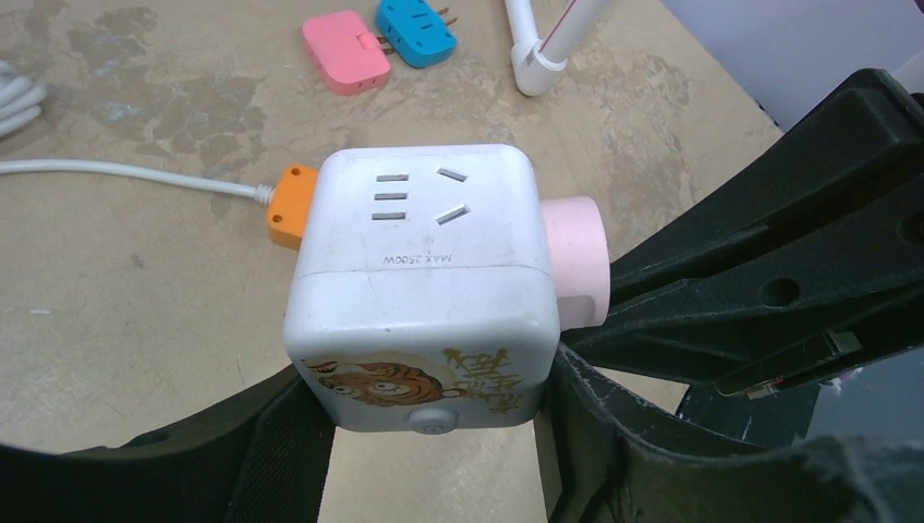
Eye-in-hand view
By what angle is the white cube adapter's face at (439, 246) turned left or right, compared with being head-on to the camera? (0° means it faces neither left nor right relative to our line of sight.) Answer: 4 deg left.
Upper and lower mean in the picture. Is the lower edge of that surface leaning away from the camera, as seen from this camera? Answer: No.
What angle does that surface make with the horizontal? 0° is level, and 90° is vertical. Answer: 26 deg.
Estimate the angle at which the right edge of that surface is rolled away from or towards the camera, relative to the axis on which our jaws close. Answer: 1 deg towards.
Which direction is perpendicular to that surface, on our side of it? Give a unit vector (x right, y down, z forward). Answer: (-0.01, -0.57, -0.82)
